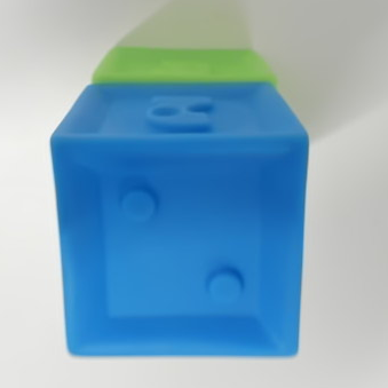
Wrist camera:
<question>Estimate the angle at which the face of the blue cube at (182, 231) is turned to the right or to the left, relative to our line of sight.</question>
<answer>To the right by 1°</answer>
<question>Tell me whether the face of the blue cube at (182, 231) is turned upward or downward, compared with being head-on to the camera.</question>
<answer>Downward</answer>
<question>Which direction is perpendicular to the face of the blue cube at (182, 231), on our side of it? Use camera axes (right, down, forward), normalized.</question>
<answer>x=0.03, y=0.40, z=-0.91</answer>
